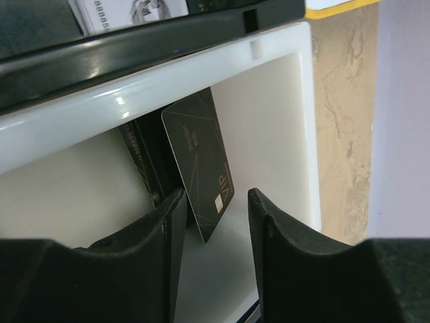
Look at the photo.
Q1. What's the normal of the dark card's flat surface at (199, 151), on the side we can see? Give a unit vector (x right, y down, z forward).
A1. (0.78, 0.10, -0.62)

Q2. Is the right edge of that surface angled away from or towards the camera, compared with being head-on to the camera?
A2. Away

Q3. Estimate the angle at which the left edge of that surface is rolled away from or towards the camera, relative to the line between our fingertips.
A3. 52 deg towards

